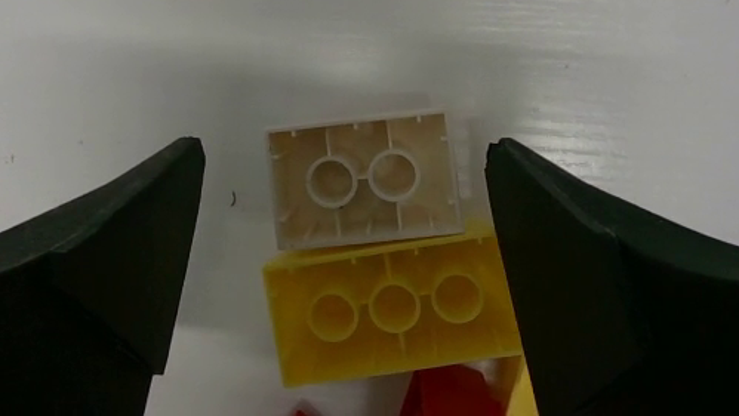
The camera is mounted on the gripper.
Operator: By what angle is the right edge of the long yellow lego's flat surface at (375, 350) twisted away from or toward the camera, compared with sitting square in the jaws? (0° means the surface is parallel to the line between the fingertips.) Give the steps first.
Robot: Normal (right, down, forward): (0.02, 0.12, -0.99)
Line between the fingertips: (1.00, -0.01, 0.03)
Result: 1° toward the camera
